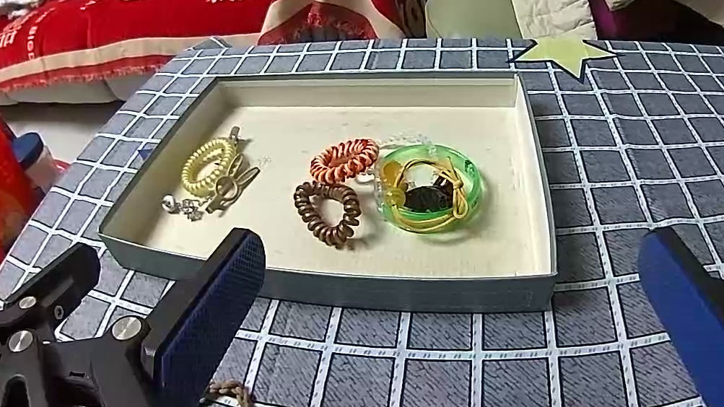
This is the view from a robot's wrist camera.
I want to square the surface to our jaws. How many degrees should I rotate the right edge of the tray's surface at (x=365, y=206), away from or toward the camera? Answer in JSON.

{"turn": "away", "degrees": 1}

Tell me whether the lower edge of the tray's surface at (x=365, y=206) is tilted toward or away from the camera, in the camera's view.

toward

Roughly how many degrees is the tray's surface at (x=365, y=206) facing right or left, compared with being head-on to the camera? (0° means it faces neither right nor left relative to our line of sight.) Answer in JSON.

{"direction": "left", "degrees": 10}

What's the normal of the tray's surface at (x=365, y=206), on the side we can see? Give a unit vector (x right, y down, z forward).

x=-0.14, y=-0.70, z=-0.70

